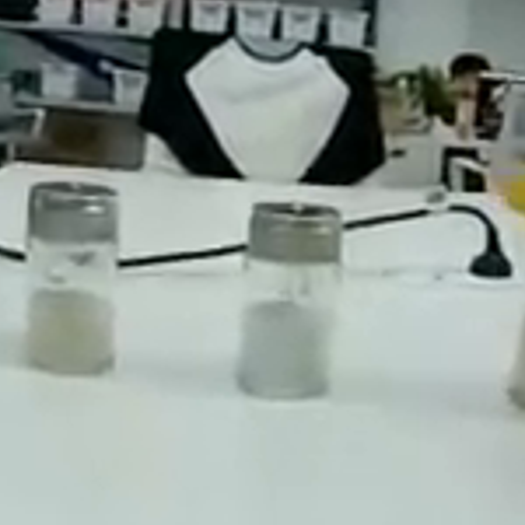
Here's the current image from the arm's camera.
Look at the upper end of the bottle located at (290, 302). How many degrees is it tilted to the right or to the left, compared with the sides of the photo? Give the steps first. Ends: upper (298, 205); lower (282, 399)
Result: Right by 4 degrees.
